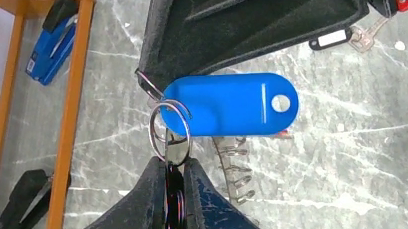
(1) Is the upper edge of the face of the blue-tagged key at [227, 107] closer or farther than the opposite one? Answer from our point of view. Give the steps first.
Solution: Normal (right, down, forward): (-0.31, 0.15, -0.94)
Result: Closer
